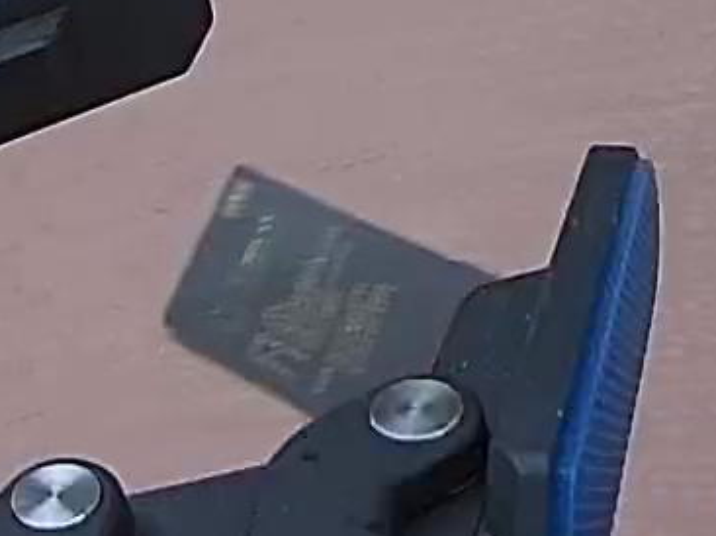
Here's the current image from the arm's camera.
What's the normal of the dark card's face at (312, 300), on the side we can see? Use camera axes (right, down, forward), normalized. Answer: [-0.59, -0.24, -0.77]
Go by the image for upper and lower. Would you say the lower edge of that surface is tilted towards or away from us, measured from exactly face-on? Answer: towards
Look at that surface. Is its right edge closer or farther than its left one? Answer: closer
